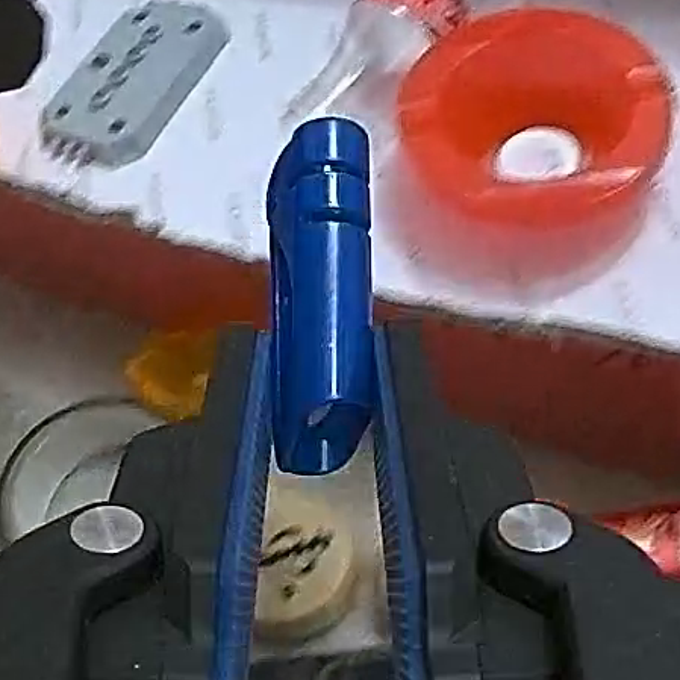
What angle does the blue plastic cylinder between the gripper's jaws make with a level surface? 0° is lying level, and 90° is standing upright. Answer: 10°
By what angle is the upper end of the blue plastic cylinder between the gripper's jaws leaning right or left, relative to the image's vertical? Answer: 0°
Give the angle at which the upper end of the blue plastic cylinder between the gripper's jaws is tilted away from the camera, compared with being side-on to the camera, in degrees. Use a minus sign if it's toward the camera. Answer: 24
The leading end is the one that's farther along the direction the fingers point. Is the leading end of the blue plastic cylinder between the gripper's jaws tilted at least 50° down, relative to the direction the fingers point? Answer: no
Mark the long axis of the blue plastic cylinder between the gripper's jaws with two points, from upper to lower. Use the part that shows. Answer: (322, 116) and (320, 476)
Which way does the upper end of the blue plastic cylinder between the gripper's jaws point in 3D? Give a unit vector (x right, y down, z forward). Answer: x=0.00, y=-0.94, z=0.35
